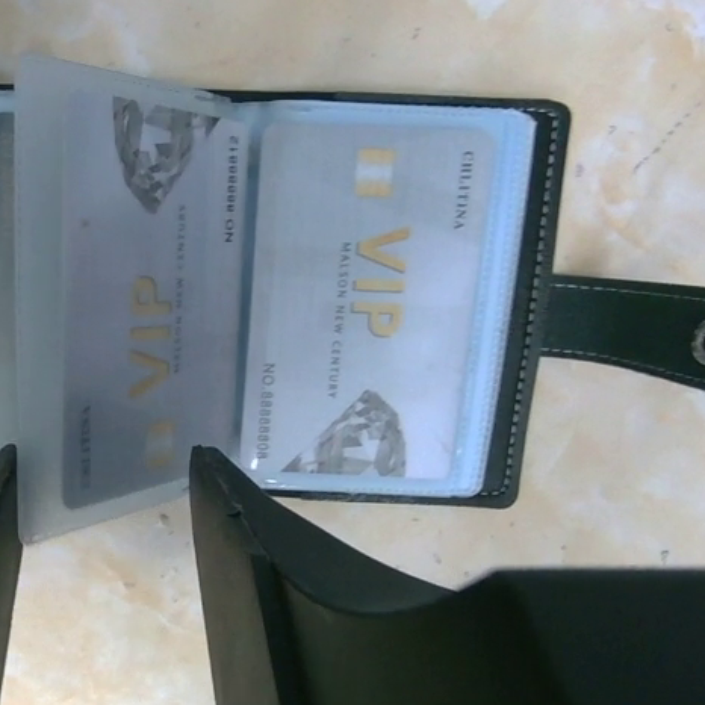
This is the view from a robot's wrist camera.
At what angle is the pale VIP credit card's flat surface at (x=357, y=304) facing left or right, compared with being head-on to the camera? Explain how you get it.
Normal (right, down, forward): [0.29, 0.15, -0.95]
Result: 17 deg right

